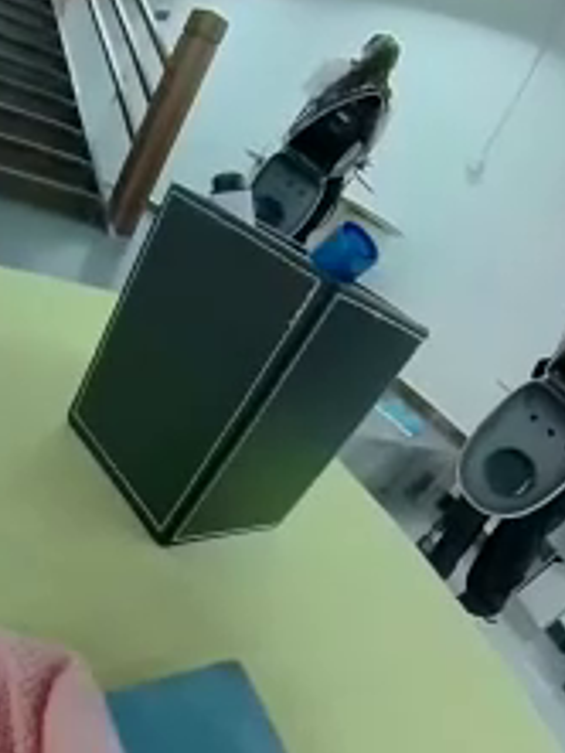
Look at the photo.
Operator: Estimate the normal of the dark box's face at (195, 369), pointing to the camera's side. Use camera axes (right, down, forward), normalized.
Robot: (-0.53, -0.10, -0.84)
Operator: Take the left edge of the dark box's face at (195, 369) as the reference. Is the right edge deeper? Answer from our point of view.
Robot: no
